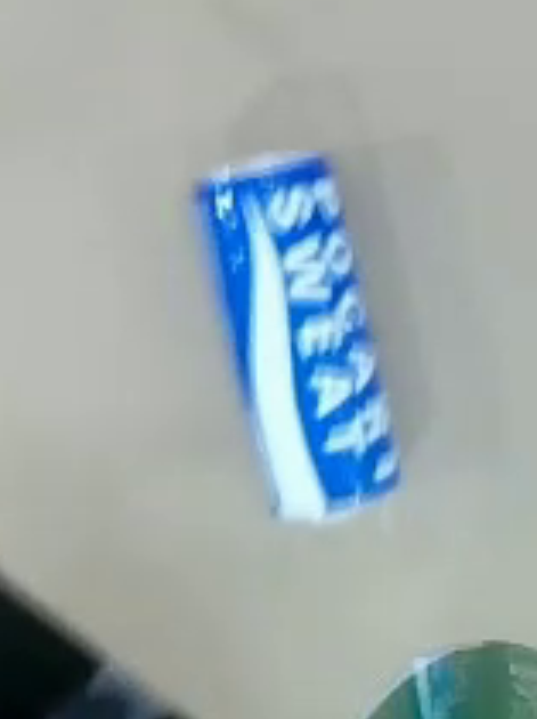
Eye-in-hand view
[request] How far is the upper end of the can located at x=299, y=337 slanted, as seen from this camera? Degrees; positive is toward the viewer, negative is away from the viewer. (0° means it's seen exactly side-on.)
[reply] 6
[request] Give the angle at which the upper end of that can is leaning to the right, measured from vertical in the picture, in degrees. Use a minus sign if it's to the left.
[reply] -12
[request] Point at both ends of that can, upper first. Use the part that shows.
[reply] x=261, y=158 and x=337, y=516
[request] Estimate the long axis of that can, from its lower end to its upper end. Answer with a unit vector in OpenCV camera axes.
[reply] x=-0.21, y=-0.97, z=-0.11
